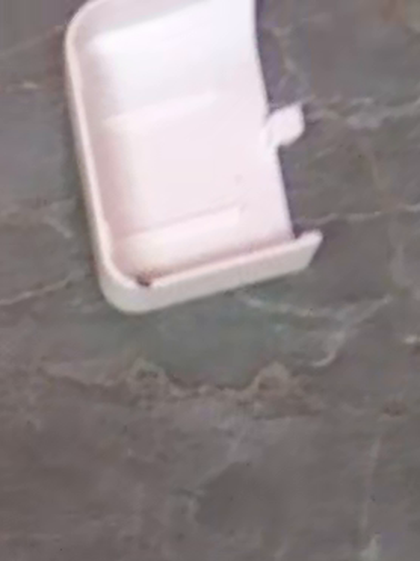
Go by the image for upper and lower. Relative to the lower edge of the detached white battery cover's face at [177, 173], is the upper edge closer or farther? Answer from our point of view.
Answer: Farther.
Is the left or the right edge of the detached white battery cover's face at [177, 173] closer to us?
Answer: The left edge.
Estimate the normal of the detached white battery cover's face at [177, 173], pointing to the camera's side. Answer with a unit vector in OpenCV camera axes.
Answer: (0.23, -0.50, -0.83)
